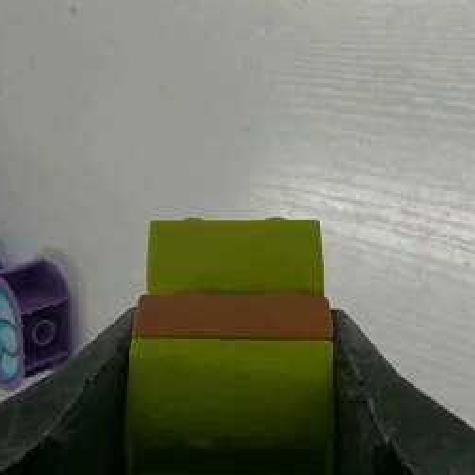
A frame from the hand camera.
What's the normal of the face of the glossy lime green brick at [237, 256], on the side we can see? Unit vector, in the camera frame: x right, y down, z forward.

(-0.03, -0.43, -0.90)

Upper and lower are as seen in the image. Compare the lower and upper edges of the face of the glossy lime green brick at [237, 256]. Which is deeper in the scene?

upper

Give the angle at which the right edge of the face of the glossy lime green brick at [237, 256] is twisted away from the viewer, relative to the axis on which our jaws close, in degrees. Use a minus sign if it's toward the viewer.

1

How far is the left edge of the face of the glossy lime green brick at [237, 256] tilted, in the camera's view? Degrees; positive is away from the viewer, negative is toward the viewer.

2

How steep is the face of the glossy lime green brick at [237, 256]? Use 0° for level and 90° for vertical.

52 degrees

